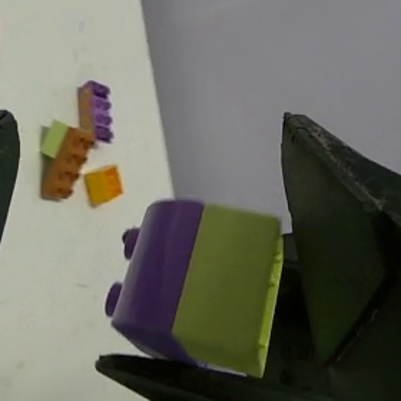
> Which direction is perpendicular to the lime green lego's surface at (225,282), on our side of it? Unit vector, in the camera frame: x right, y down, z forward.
[-0.18, -0.34, -0.92]
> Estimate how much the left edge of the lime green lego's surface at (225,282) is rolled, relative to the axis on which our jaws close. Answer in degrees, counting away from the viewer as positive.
13
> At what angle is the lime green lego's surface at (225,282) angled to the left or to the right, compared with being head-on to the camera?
to the left by 8°
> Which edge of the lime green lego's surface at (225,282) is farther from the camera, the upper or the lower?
the upper edge
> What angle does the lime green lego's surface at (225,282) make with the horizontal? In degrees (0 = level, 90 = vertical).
77°
